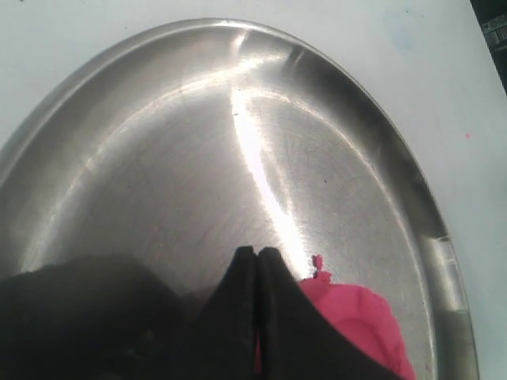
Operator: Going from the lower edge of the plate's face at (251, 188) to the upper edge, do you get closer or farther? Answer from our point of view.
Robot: Farther
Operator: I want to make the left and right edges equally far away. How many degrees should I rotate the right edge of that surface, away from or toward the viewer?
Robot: Turn it 44 degrees toward the viewer
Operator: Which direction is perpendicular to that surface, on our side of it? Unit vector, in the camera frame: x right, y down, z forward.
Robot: [0.68, -0.23, -0.70]
